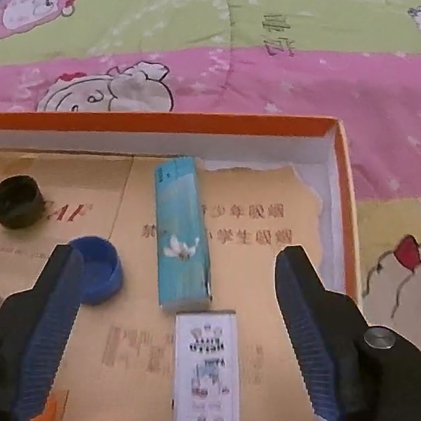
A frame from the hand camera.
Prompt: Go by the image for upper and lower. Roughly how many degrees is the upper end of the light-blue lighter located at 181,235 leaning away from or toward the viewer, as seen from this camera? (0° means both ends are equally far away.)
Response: 32 degrees away.

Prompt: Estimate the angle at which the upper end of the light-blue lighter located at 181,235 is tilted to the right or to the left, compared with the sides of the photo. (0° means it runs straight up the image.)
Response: 5 degrees left.

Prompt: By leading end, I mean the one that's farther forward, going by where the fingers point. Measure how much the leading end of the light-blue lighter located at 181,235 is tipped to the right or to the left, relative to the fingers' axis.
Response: 5 degrees left.

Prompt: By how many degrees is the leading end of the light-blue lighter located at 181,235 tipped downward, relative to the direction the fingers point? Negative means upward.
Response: -32

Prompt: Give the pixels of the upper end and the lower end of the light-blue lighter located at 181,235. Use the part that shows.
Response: 174,157 and 189,312

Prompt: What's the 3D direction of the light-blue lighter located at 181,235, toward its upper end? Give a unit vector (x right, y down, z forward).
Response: [-0.12, -0.82, 0.56]

